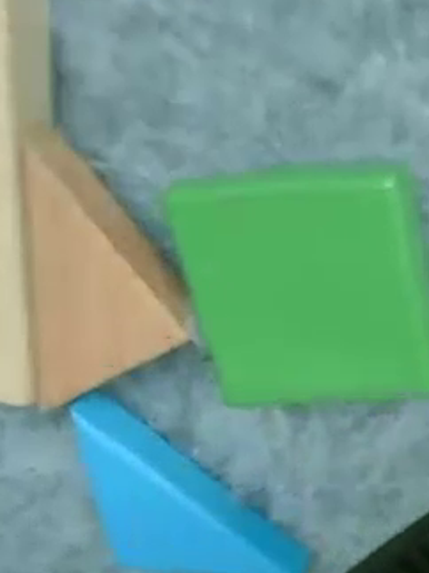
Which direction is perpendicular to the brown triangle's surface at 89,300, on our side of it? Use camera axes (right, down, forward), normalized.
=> x=-0.46, y=0.42, z=-0.79
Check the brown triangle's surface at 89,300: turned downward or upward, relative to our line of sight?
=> Downward
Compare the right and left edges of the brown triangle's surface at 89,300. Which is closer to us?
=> The right edge
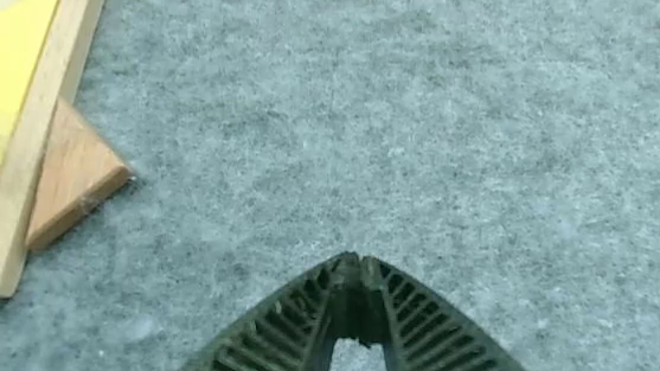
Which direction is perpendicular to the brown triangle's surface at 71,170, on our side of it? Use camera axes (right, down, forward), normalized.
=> x=-0.11, y=-0.33, z=-0.94
